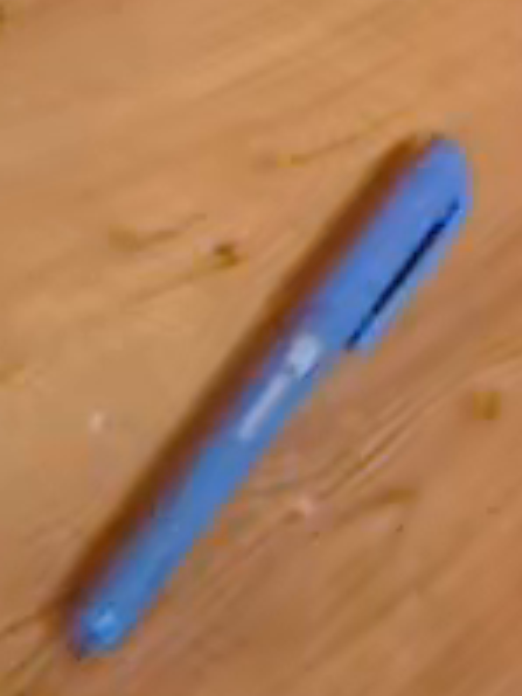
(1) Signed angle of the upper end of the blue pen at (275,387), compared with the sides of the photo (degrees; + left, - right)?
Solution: -39
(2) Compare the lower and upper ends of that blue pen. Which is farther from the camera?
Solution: the upper end
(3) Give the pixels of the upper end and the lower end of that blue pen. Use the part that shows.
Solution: (463,152) and (68,647)
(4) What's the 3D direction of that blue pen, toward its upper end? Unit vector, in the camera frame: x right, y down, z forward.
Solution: [0.51, -0.61, 0.61]
